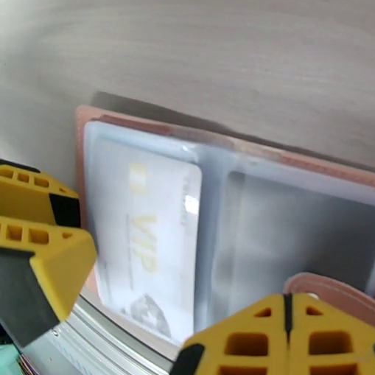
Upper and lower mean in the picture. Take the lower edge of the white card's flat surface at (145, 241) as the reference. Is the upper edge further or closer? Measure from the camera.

Closer.

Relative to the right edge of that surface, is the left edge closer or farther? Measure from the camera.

Farther.

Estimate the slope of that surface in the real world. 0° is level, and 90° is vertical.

1 degree.

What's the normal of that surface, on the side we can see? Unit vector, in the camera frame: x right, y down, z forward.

[-0.56, 0.23, -0.80]

